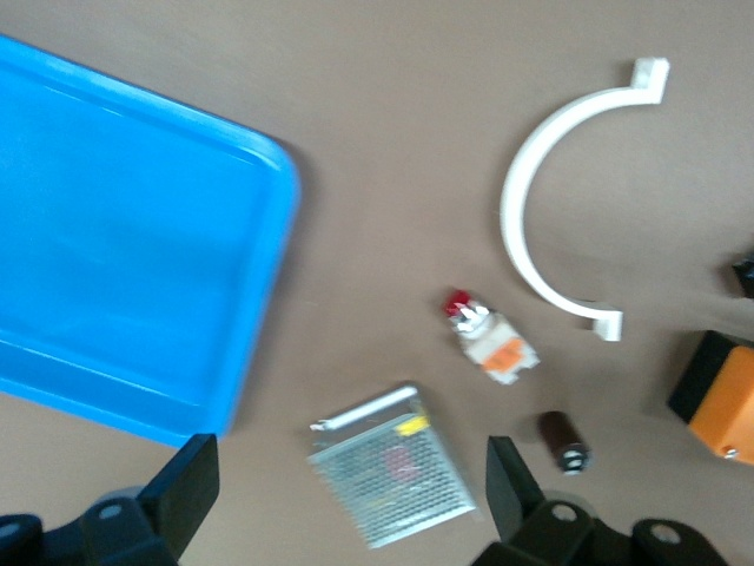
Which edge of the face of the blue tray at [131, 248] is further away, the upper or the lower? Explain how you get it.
Normal (right, down, forward): x=-0.03, y=0.30, z=-0.95
Result: lower

